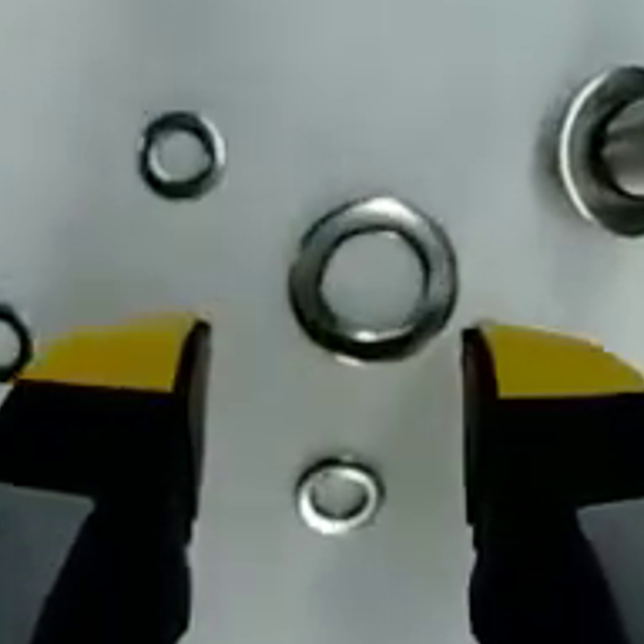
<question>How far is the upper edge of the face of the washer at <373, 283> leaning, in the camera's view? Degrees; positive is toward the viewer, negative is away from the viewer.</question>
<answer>5</answer>
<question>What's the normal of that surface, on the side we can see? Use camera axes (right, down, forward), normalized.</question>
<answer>x=0.02, y=0.14, z=-0.99</answer>
